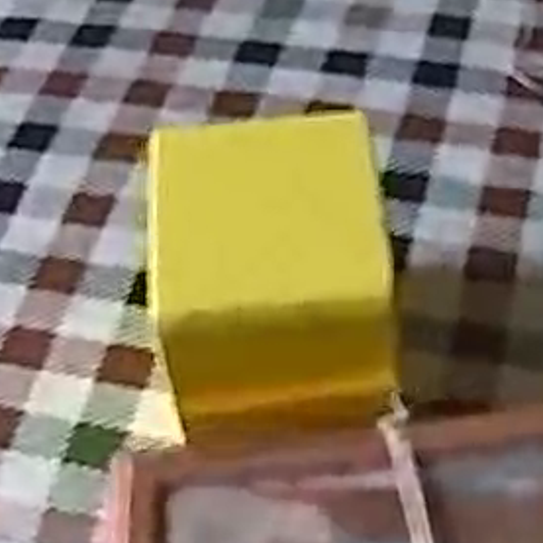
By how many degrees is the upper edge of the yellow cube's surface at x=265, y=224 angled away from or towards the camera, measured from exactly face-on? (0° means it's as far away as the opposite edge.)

40 degrees away.

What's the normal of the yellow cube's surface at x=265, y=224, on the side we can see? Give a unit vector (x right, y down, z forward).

x=-0.11, y=-0.61, z=-0.79

